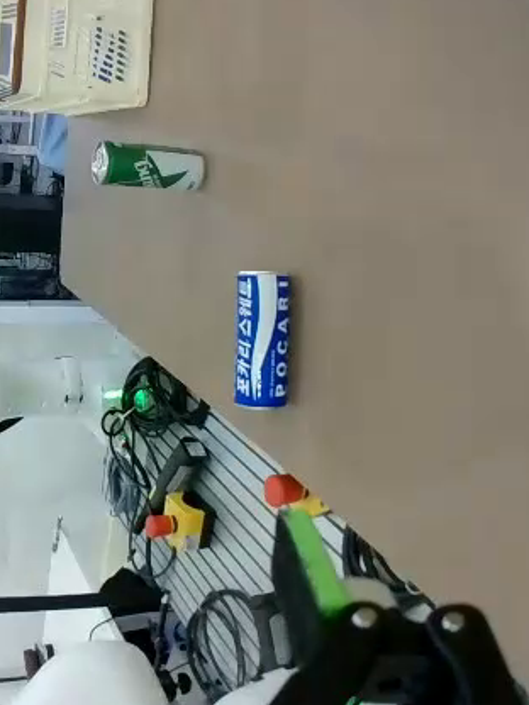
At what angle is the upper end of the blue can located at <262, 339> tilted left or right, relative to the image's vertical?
right by 2°
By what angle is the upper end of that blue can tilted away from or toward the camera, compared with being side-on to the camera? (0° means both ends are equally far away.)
toward the camera by 4°
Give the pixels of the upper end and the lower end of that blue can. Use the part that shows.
<263, 271> and <259, 407>
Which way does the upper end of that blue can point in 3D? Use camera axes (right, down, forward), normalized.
(0.03, -0.99, -0.09)
